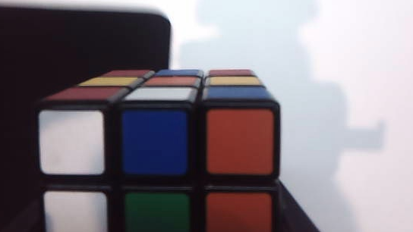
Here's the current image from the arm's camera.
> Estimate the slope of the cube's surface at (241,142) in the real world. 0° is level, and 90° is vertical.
8 degrees
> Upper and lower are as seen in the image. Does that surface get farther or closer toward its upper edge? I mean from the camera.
Closer
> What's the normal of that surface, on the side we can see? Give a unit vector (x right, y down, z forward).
(-0.03, 0.25, -0.97)
